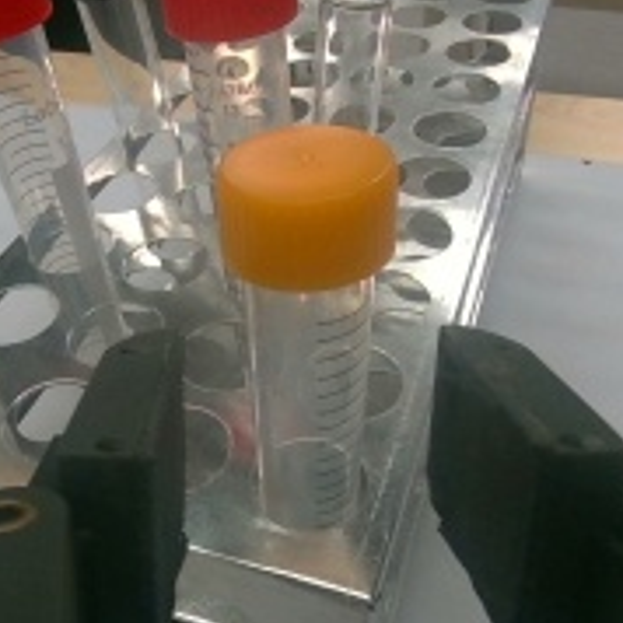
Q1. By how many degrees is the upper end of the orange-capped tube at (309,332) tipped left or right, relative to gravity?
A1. right by 1°

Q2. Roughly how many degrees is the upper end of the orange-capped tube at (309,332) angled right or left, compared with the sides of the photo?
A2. 0°

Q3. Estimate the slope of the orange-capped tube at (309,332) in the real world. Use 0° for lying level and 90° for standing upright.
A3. 89°

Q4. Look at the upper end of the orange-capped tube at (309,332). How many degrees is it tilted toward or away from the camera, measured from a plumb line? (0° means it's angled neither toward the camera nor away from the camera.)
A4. away by 1°

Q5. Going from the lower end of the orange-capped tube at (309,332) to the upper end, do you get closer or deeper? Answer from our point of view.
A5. closer

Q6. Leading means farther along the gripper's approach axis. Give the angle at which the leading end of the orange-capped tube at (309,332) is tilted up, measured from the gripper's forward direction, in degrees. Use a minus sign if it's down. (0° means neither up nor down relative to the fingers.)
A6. -61

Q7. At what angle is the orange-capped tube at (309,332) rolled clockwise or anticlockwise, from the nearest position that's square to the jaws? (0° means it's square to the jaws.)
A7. anticlockwise by 4°

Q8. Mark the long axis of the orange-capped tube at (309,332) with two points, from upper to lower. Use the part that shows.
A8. (310,127) and (307,530)

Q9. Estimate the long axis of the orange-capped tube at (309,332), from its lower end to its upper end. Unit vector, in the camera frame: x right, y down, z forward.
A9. x=0.00, y=-0.77, z=-0.64

